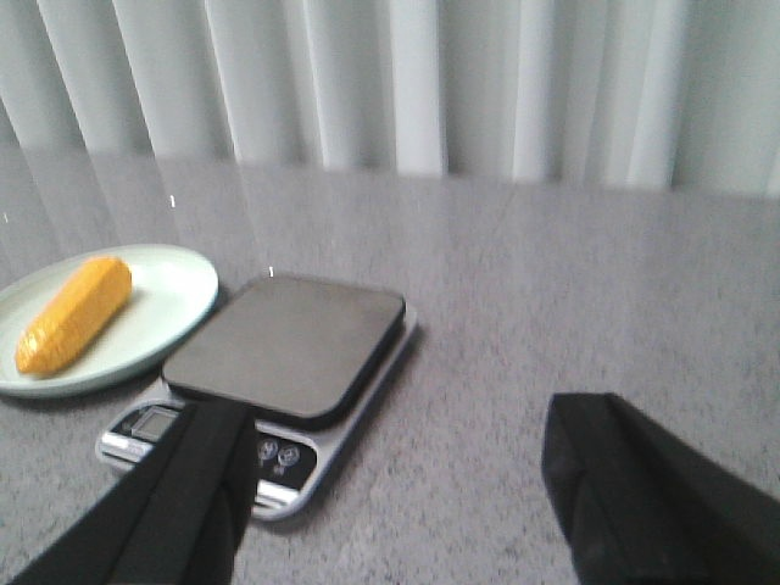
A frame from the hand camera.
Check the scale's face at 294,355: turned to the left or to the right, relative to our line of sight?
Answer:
to the left
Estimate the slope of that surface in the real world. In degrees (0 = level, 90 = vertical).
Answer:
2 deg
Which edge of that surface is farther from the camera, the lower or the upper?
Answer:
the upper edge
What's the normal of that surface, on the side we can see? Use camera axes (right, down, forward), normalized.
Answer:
x=-0.09, y=-0.81, z=-0.57
